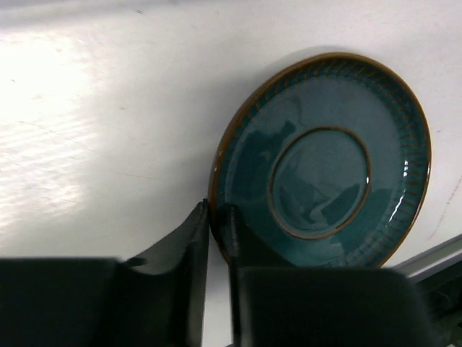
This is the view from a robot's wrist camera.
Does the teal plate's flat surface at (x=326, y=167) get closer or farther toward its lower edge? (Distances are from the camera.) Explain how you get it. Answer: Normal (right, down, forward): (0.30, 0.25, -0.92)
Result: farther
